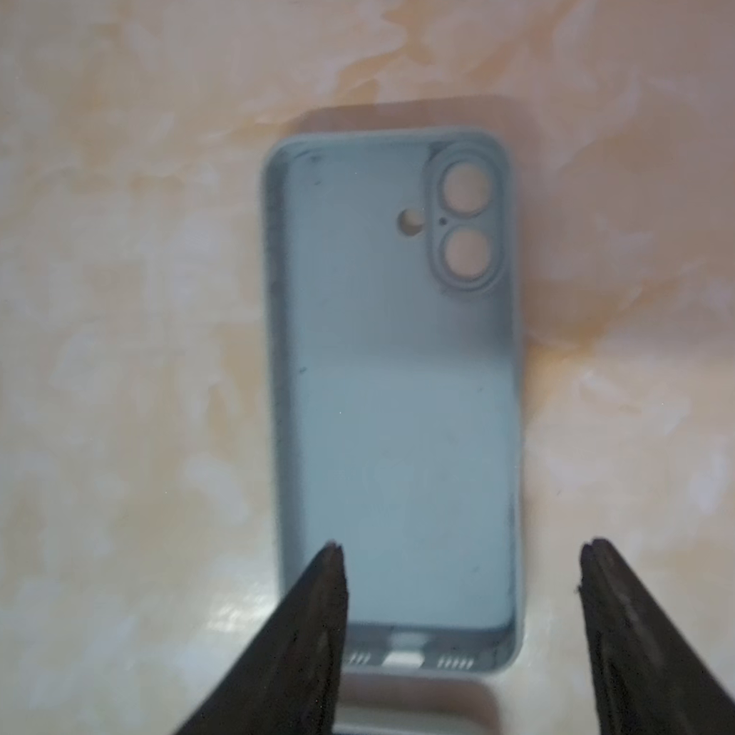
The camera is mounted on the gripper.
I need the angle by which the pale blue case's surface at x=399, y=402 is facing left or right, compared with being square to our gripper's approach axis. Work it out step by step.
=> Normal (right, down, forward): (-0.27, 0.19, -0.94)
Fingers: (0.18, -0.56, 0.81)
Result: Left by 4°
